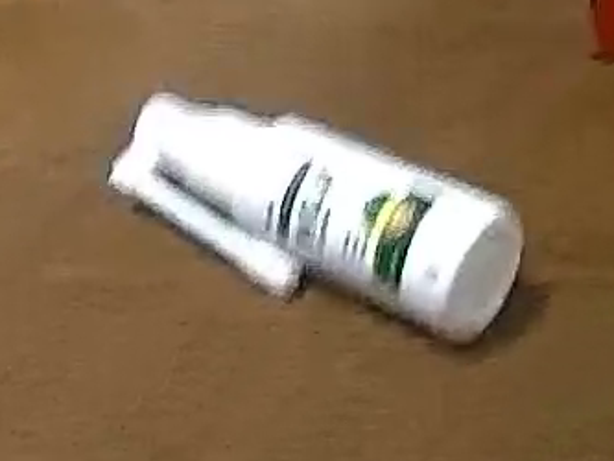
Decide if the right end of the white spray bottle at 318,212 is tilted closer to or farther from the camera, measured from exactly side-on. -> closer
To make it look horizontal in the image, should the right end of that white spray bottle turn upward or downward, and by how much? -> turn it up by 21°
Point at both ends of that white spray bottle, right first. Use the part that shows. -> 516,288 and 119,137
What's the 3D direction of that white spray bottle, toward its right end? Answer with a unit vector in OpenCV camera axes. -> (0.75, 0.30, -0.59)
